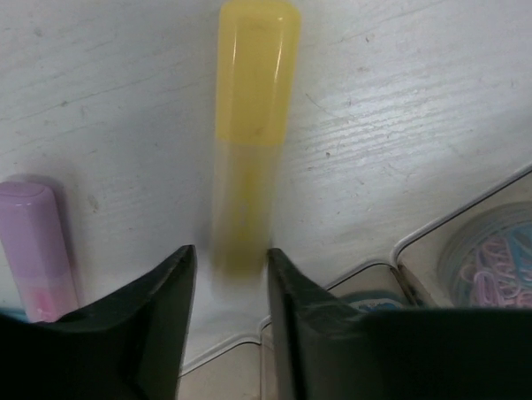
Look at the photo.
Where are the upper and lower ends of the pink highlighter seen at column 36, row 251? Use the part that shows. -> column 17, row 180 and column 55, row 320
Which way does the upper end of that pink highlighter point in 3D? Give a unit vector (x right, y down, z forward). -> [0.15, -0.86, -0.50]
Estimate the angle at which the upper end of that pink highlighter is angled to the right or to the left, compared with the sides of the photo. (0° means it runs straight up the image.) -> 15 degrees left
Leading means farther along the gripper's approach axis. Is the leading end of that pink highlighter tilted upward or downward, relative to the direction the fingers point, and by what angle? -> 72 degrees up
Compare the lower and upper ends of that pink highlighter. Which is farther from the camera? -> Lower
